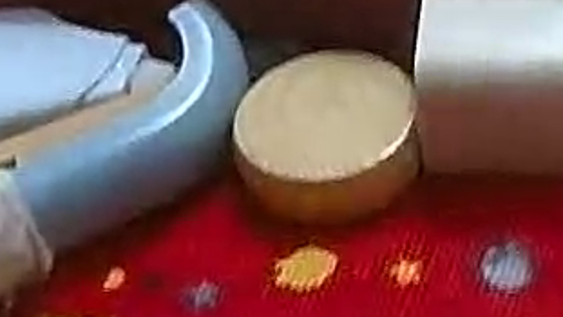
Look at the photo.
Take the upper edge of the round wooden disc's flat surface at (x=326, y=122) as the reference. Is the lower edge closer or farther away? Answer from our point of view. Closer.
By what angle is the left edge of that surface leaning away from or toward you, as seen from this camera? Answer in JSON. {"direction": "away", "degrees": 13}
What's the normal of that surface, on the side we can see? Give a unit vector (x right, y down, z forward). (-0.19, -0.69, -0.70)
